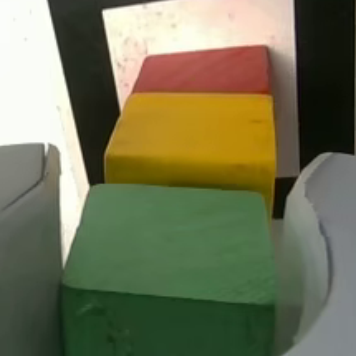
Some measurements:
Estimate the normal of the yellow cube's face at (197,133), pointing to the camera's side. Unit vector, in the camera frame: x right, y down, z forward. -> [-0.02, -0.85, -0.53]
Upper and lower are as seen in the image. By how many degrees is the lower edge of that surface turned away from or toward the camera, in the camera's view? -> 62 deg toward the camera
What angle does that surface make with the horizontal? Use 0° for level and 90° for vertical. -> 88 deg
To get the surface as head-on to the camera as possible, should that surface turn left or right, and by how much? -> turn it 1 deg right
